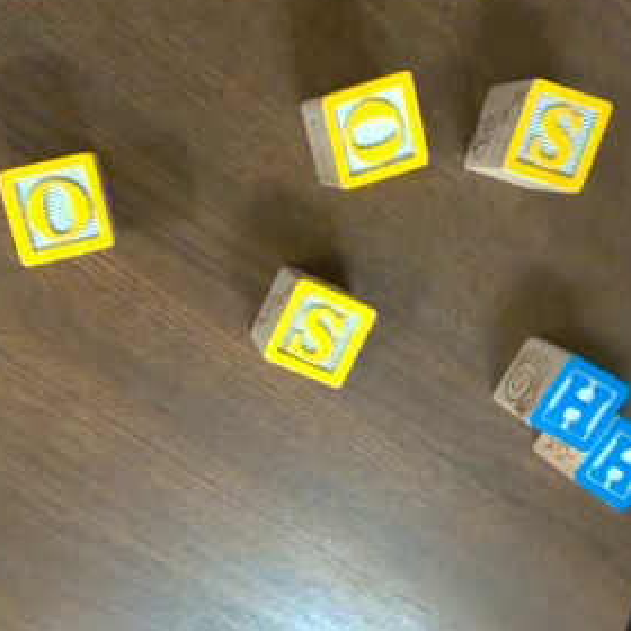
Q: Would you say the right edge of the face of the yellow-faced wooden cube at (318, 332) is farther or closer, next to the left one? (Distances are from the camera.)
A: farther
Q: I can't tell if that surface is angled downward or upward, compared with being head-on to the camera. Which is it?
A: downward
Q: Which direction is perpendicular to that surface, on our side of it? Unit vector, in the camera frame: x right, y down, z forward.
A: x=0.24, y=0.22, z=-0.95
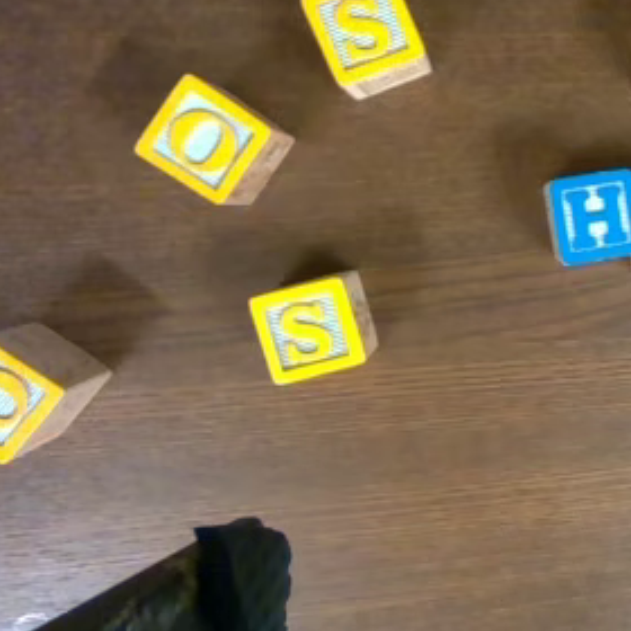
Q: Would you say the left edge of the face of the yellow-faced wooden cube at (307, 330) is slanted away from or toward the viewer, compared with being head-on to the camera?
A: away from the viewer
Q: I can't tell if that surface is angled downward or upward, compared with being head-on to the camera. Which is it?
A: downward
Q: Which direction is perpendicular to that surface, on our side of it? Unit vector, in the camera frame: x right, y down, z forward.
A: x=-0.20, y=0.13, z=-0.97
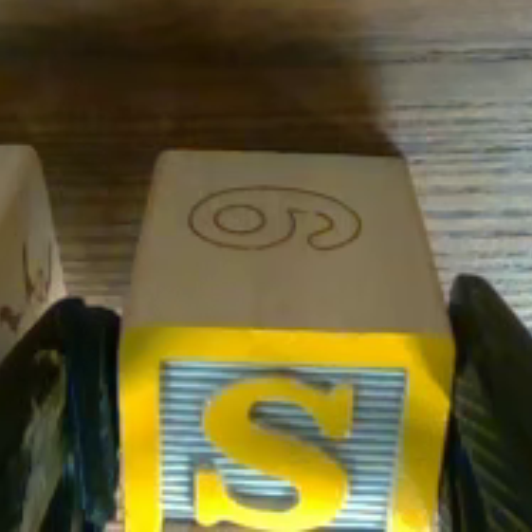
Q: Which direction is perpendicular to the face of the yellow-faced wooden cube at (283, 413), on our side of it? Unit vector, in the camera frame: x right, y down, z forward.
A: x=-0.05, y=0.56, z=-0.83
